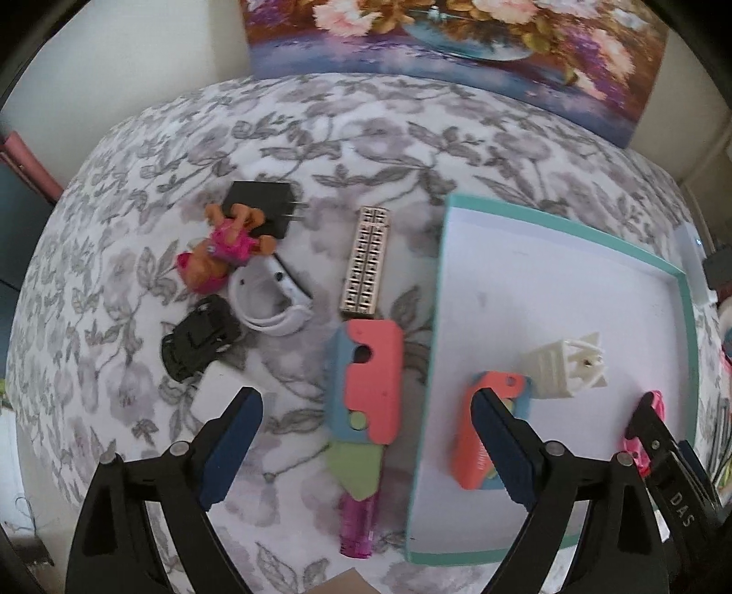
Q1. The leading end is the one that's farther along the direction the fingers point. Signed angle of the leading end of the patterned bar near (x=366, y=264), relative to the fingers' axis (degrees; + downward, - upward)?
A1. -58

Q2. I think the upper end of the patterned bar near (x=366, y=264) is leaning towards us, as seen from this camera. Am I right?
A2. No

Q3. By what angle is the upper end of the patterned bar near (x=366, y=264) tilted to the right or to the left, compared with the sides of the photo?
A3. 9° to the right

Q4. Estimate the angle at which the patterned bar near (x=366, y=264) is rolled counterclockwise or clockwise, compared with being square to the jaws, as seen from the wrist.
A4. 10° clockwise

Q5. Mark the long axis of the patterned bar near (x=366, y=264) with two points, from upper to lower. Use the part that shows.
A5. (x=376, y=206) and (x=357, y=321)

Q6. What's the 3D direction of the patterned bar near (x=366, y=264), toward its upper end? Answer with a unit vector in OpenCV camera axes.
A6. [0.15, -0.93, 0.34]

